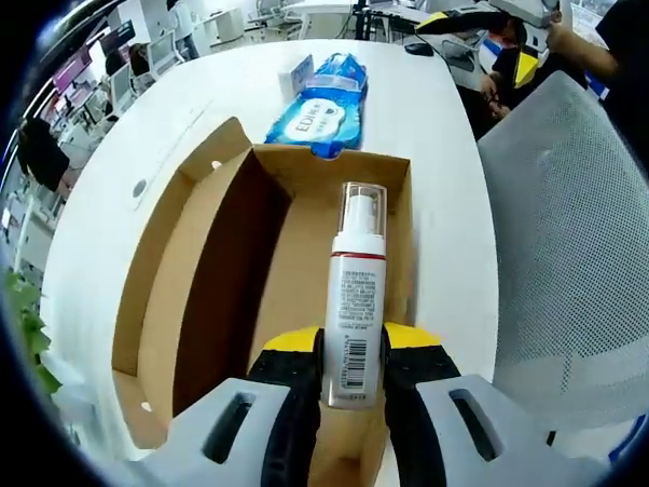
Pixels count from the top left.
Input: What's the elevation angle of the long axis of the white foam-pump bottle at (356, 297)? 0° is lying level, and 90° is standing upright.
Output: 6 degrees
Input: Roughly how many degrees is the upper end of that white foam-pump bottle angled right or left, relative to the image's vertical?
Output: 4 degrees right
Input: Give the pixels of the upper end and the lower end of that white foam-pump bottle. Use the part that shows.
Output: (364, 183) and (348, 408)
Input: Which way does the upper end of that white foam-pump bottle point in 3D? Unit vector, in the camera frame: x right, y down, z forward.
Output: x=0.11, y=-0.95, z=0.28
